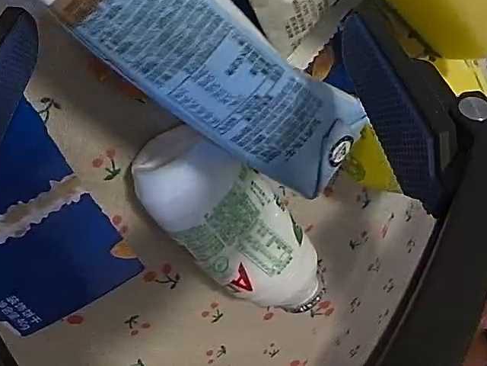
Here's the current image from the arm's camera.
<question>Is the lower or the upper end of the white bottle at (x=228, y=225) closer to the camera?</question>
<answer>The upper end</answer>
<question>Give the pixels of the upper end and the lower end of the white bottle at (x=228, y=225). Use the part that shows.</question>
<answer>(x=152, y=138) and (x=309, y=304)</answer>
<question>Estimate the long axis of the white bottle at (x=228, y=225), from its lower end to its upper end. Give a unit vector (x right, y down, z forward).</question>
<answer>[-0.50, -0.64, -0.58]</answer>
